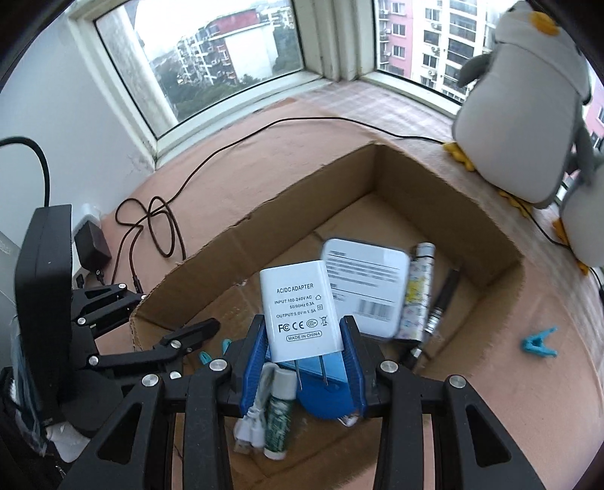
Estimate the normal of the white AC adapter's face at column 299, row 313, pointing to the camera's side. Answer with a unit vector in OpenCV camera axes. (0.00, -0.41, -0.91)
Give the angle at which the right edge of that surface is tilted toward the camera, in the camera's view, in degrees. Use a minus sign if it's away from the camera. 1
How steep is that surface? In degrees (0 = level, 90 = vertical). 10 degrees
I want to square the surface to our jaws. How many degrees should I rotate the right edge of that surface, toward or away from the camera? 0 degrees
